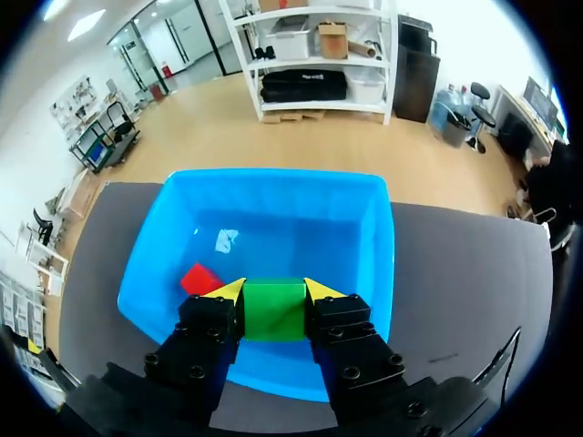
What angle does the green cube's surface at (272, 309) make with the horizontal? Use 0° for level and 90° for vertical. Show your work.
Normal (right, down, forward): (0.11, -0.26, -0.96)
Up: (-0.13, -0.48, -0.87)
Result: 19°
